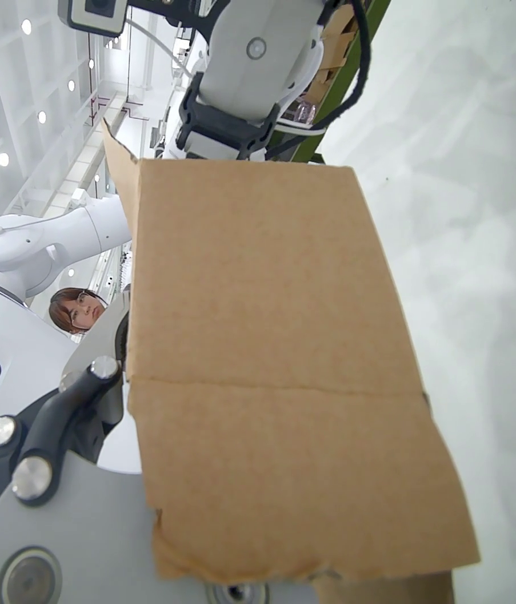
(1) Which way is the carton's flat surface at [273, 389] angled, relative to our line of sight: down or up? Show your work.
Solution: Normal (right, down, forward): x=0.35, y=-0.46, z=-0.82
Result: Up.
